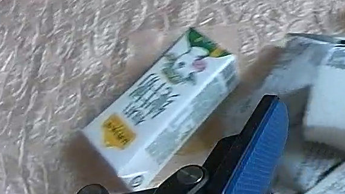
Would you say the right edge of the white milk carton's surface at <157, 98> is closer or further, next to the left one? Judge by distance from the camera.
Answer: closer
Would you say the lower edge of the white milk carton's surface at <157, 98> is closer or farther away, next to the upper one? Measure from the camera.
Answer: closer
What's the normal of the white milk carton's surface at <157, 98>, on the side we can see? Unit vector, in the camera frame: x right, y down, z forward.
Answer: x=-0.24, y=-0.50, z=-0.83
